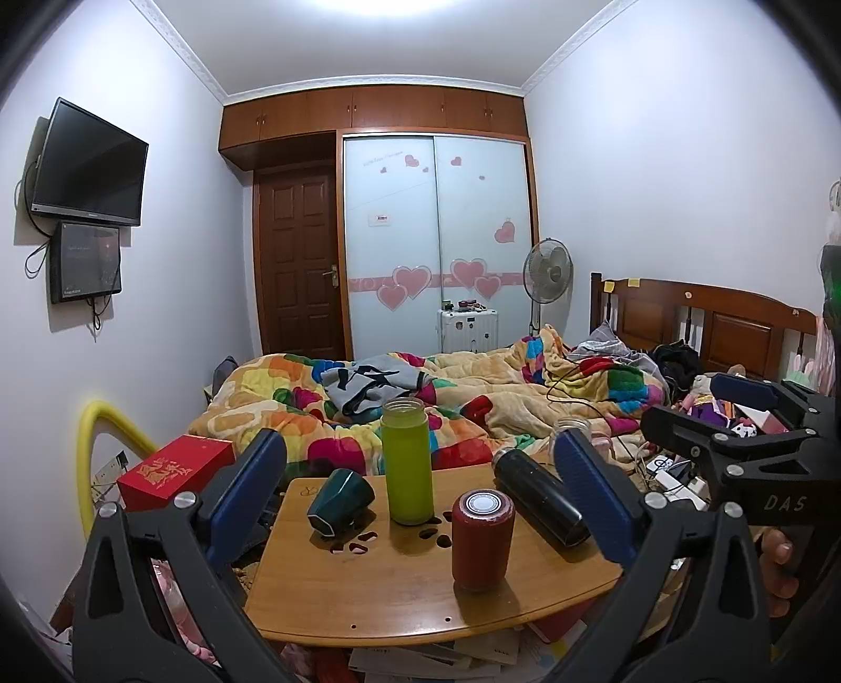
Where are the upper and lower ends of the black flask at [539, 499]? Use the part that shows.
[499, 451] and [578, 547]
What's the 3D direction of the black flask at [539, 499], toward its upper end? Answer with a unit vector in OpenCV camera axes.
[-0.25, -0.28, 0.93]
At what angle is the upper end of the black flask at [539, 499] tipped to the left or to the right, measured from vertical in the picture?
to the left by 39 degrees
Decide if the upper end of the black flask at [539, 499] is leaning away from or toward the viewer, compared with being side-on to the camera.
away from the viewer
